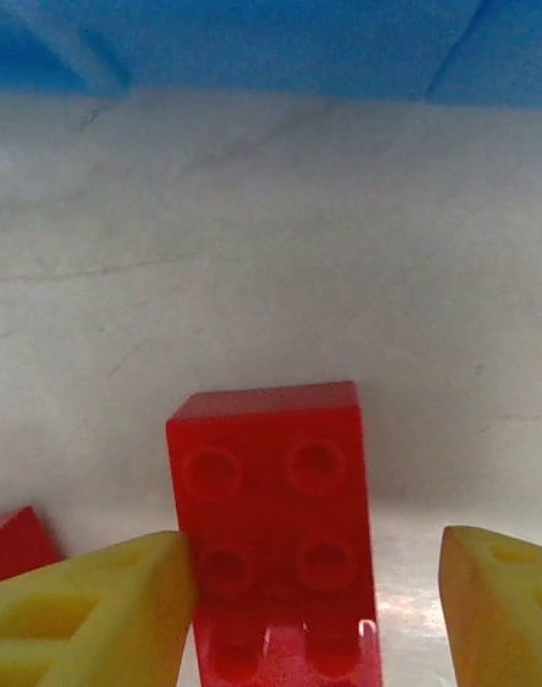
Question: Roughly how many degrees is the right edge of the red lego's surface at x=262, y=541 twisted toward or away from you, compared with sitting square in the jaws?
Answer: 2 degrees toward.

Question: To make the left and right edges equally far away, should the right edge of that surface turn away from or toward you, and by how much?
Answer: Turn it 8 degrees away from me.

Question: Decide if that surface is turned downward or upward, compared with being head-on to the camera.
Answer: Down.

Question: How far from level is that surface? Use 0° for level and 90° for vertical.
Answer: 3 degrees.

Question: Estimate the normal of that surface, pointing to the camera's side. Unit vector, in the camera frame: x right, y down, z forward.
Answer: [-0.11, 0.10, -0.99]

